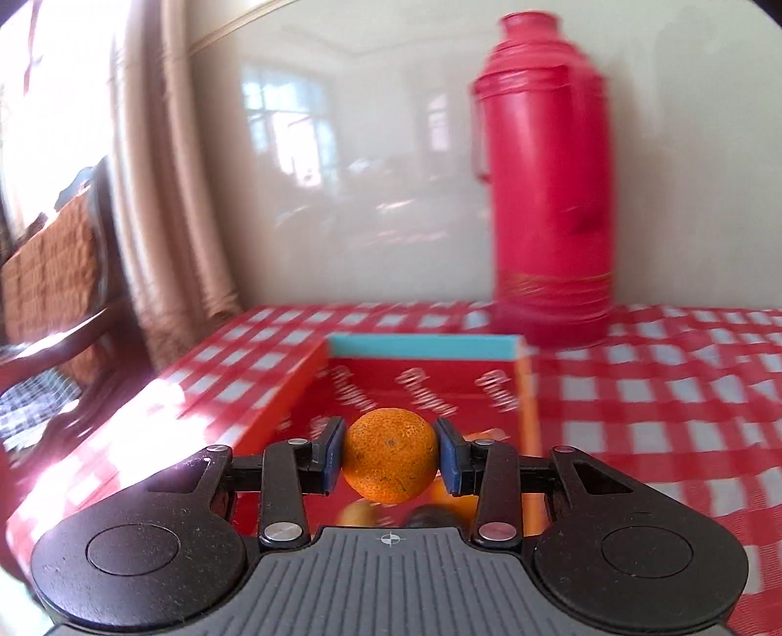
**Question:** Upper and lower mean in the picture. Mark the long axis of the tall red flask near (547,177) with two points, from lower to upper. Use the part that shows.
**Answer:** (548,346) and (520,12)

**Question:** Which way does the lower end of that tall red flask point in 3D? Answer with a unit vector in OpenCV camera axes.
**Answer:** (0.16, 0.90, 0.42)

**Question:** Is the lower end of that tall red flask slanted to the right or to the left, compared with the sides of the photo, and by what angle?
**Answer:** right by 5 deg

